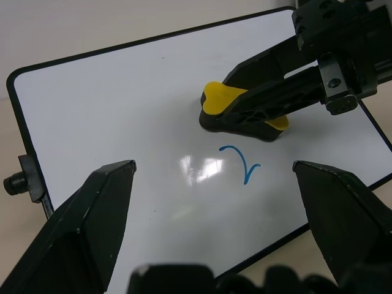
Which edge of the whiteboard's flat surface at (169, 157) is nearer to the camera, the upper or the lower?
lower
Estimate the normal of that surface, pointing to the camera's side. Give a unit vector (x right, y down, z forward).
[0.15, -0.33, -0.93]
